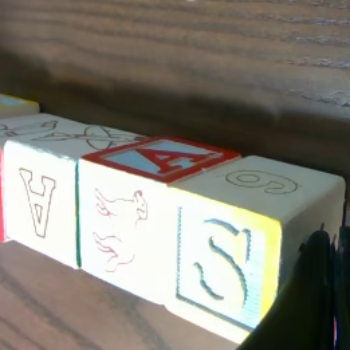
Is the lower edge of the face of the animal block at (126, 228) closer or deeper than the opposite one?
Deeper.
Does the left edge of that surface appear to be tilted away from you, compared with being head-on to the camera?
Yes.
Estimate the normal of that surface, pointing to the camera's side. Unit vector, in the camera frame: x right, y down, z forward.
(-0.69, 0.23, -0.69)
